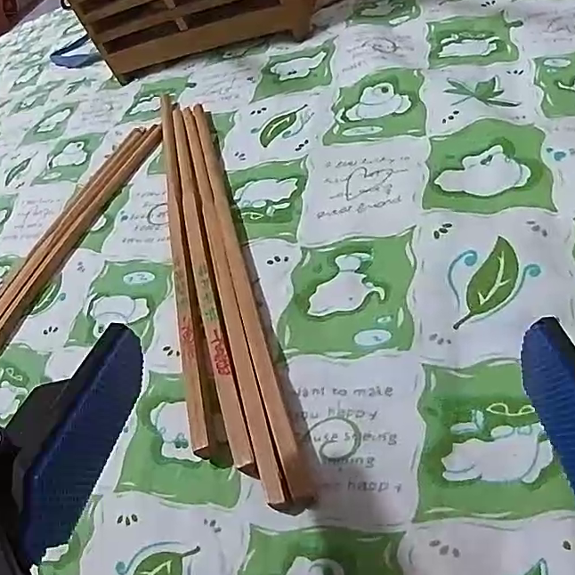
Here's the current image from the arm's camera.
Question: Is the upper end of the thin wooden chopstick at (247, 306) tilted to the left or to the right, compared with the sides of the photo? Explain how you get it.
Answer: Ends: upper (200, 106); lower (305, 503)
Result: left

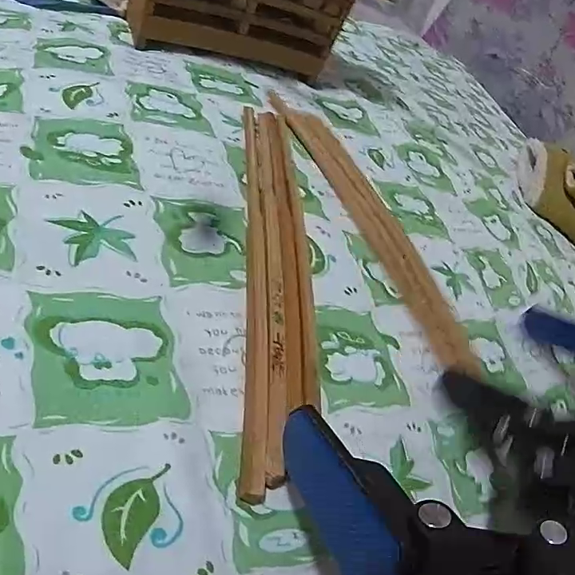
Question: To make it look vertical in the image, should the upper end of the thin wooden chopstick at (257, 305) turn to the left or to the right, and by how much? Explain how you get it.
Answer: Ends: upper (247, 107); lower (248, 502)
Result: 0 deg

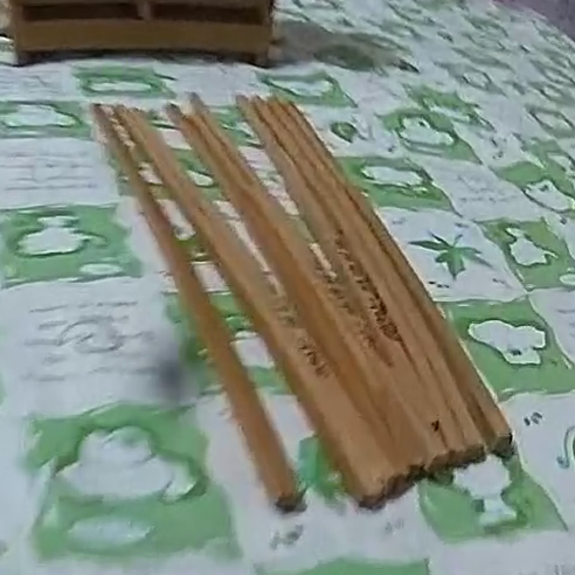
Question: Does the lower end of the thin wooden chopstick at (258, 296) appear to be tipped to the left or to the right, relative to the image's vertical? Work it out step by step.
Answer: Ends: lower (379, 500); upper (117, 104)
Result: right

